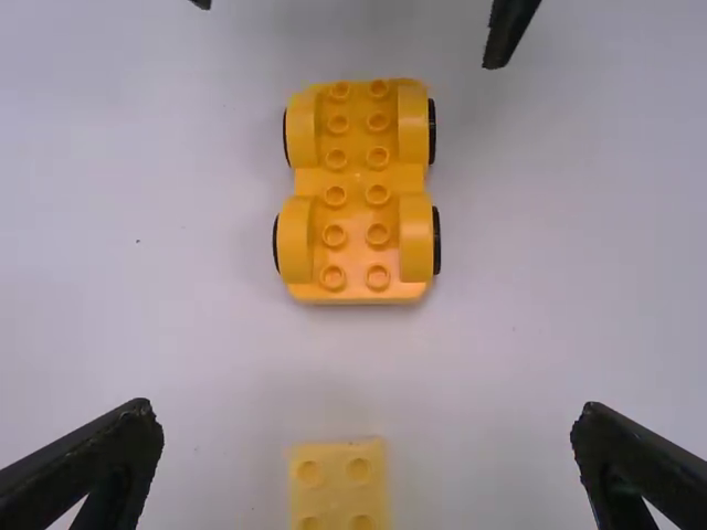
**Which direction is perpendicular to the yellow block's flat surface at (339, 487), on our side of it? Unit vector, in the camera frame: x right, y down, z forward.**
[-0.08, -0.34, -0.94]

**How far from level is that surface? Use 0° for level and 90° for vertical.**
3 deg.

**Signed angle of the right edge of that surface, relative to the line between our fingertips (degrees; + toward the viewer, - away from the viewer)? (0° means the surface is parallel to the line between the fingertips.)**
3

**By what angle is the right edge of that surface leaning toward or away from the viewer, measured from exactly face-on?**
Toward by 6 deg.

